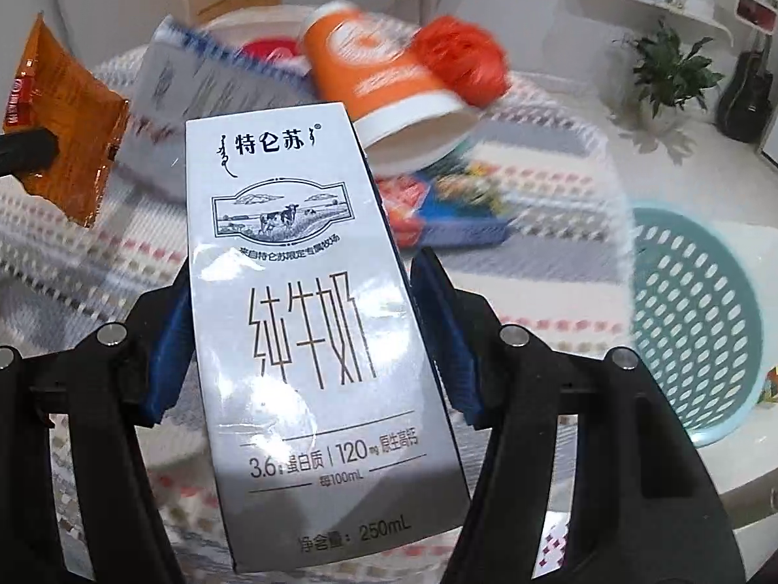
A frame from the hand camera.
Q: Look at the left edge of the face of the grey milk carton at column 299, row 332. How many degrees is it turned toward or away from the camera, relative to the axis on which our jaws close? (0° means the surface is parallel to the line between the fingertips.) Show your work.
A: Normal (right, down, forward): (0.17, -0.36, -0.92)
Line between the fingertips: (0.98, -0.03, 0.18)
Result: 0°.
